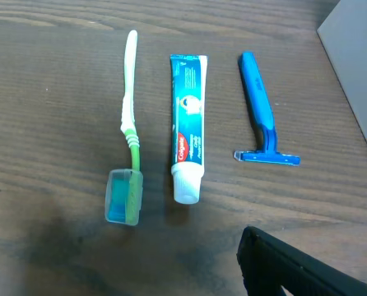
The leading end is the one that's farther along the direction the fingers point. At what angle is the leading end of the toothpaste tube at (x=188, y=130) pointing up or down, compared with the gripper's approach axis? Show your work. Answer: Ends: upper (x=191, y=53); lower (x=185, y=203)
Axis, lower to upper (right, down, forward): x=0.04, y=-0.84, z=0.54
Fingers: x=-0.25, y=-0.44, z=0.86
Result: Up by 33°
